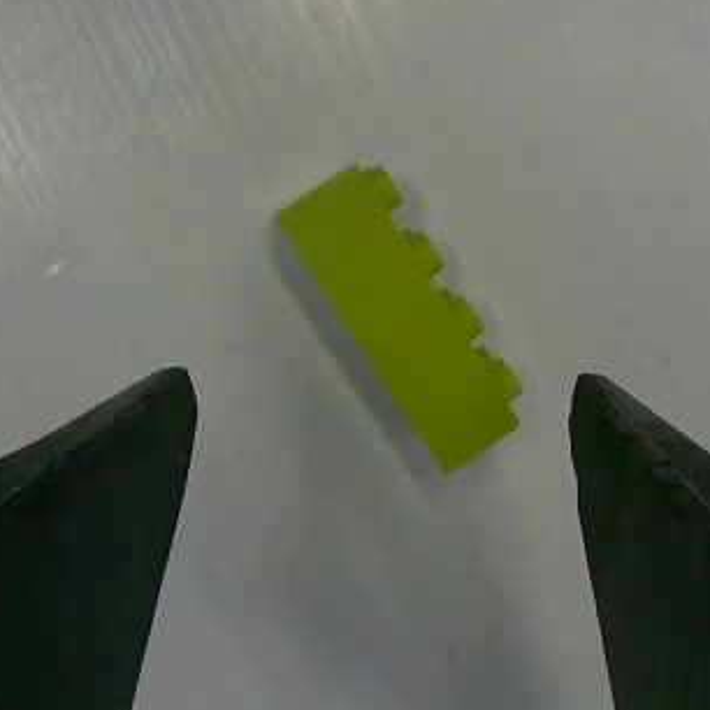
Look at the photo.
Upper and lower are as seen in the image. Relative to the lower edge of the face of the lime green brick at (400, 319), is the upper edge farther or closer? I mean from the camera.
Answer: Closer
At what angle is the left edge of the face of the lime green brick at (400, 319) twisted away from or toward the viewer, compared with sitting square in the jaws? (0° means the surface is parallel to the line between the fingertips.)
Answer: 10 deg toward the viewer
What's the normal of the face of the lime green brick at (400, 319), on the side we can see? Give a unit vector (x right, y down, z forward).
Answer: (0.11, 0.18, -0.98)
